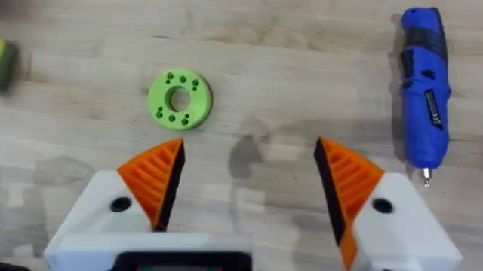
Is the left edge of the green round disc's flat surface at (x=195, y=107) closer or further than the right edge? Further
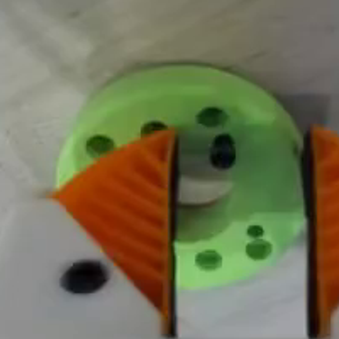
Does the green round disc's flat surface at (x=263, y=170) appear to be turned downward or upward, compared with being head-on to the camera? Downward
